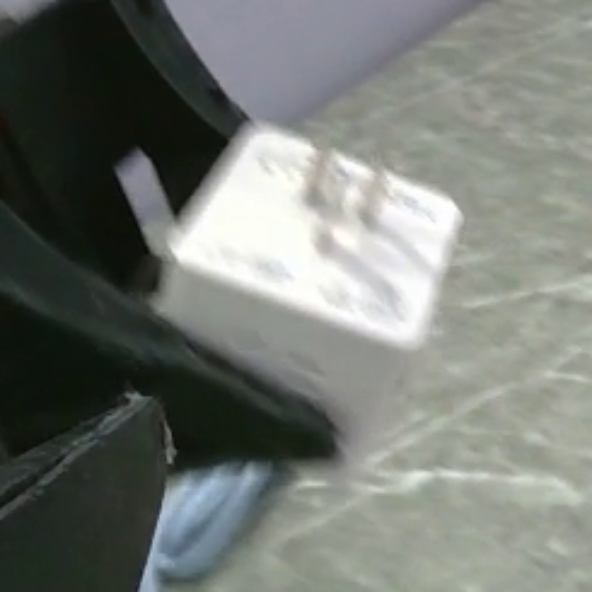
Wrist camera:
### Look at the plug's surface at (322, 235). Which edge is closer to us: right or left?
left

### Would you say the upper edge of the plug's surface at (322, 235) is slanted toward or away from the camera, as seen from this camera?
away

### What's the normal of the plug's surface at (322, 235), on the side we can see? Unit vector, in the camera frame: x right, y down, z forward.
[0.18, -0.70, -0.69]

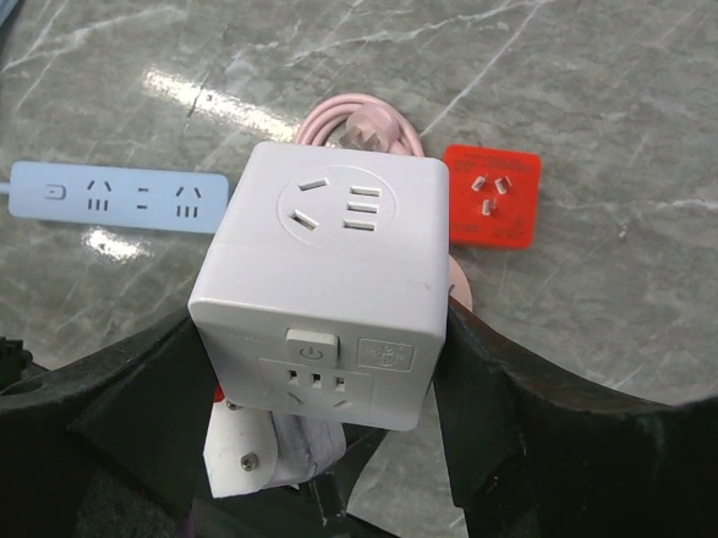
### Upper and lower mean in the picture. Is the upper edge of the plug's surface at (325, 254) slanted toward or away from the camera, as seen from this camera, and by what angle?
away by 39°

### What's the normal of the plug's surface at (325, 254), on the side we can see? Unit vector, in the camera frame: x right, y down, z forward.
[0.02, -0.60, -0.80]

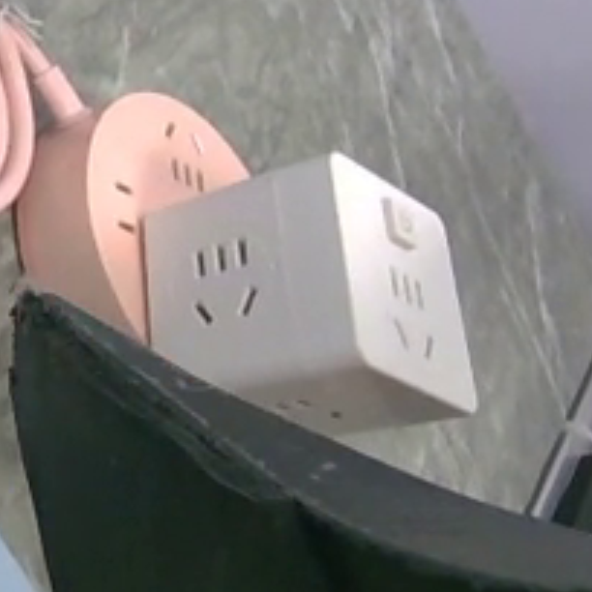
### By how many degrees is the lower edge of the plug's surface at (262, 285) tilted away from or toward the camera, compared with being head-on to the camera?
toward by 18°

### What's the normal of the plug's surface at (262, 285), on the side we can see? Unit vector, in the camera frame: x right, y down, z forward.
[-0.50, -0.26, -0.83]

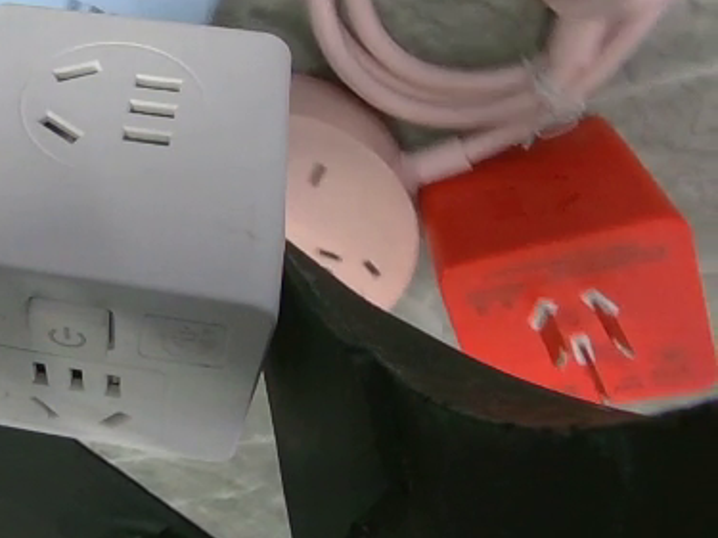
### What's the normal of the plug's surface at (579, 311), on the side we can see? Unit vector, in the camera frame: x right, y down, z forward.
[0.06, 0.59, -0.80]

